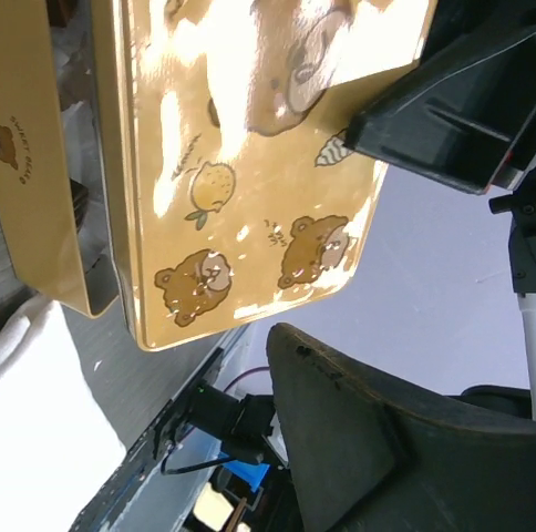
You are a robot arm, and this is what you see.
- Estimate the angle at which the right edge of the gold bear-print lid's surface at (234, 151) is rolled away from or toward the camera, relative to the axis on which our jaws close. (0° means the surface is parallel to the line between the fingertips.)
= 22° away
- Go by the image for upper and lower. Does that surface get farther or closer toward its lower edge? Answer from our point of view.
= farther
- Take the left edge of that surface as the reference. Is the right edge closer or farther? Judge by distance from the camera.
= farther
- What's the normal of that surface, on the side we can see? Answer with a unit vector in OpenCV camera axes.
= (0.56, 0.57, -0.61)
